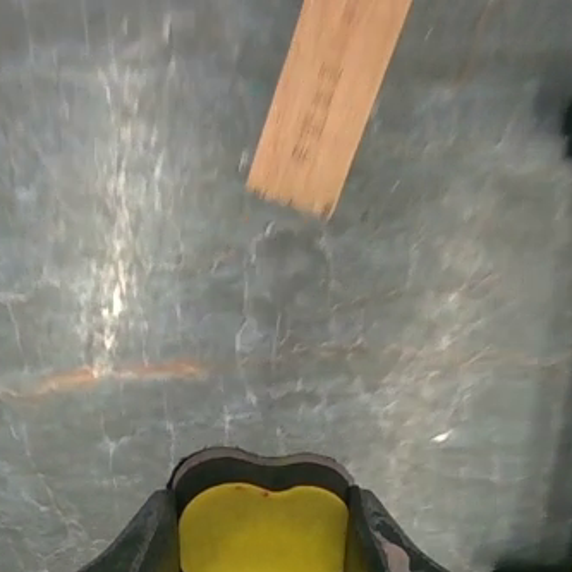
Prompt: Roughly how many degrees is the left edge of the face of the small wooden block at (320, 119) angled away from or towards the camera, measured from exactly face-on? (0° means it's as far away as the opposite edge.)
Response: Towards by 4°.

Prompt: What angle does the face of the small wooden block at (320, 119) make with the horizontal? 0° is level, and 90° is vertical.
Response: 1°.

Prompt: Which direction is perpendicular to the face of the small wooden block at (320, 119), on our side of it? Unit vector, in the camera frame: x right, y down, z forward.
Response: x=0.03, y=0.28, z=-0.96

